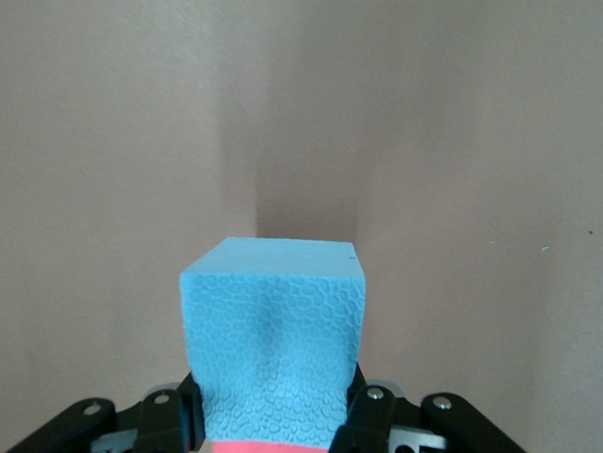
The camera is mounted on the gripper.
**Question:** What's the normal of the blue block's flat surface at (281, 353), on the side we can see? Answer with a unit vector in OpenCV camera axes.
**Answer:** [-0.02, 0.13, -0.99]

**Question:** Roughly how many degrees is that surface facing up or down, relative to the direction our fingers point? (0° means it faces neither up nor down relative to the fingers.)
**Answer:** 1° down

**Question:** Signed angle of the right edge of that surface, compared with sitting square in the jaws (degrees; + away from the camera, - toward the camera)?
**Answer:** -1

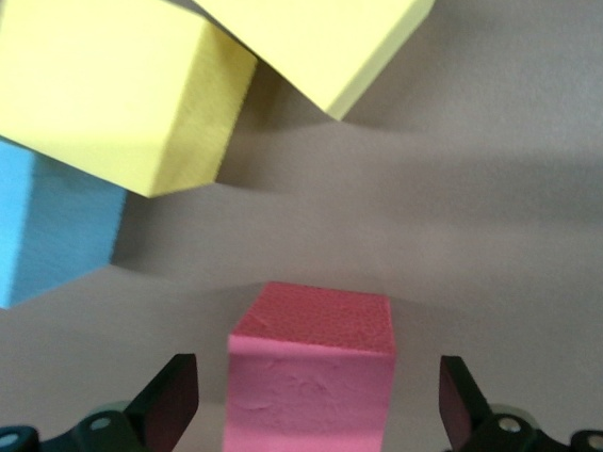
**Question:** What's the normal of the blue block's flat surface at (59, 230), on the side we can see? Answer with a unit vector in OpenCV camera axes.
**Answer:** [0.93, 0.36, -0.11]

